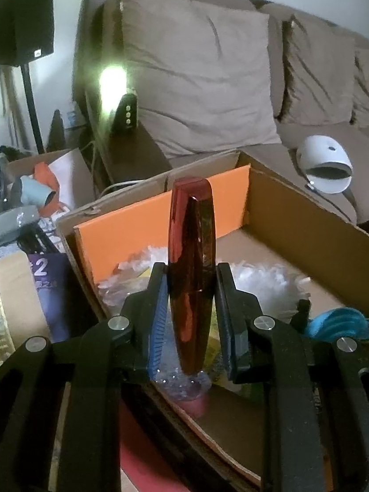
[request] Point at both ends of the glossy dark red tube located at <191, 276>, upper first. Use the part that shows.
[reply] <190, 177> and <192, 374>
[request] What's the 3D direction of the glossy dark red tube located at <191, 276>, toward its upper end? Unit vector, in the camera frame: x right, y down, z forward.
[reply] [-0.02, -0.94, -0.34]
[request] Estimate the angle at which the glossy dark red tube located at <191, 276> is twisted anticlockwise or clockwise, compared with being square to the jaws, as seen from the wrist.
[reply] 1 deg anticlockwise
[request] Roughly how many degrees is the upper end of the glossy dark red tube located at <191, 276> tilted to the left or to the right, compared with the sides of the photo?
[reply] 1 deg left
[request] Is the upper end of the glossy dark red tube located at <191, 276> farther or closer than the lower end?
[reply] closer
